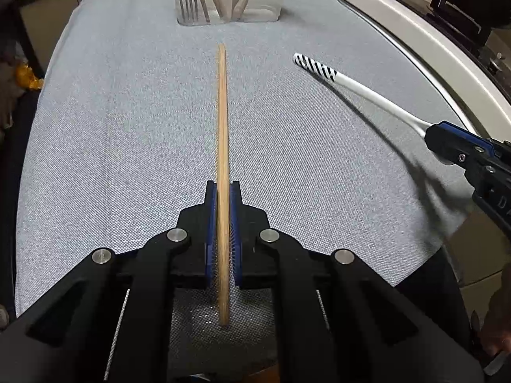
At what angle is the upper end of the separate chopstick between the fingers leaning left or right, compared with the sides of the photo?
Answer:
Left by 1°
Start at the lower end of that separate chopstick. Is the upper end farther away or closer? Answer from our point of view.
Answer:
Farther away
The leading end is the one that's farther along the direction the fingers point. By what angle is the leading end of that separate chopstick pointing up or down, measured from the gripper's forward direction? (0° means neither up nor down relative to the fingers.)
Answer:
Up by 27°
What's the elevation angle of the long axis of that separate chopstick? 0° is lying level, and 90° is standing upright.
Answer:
7°
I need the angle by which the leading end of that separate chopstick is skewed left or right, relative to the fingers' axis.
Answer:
0°
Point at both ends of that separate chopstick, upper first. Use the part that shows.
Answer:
(222, 44) and (224, 325)
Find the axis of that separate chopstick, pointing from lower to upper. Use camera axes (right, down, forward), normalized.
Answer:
x=-0.09, y=-0.85, z=0.52
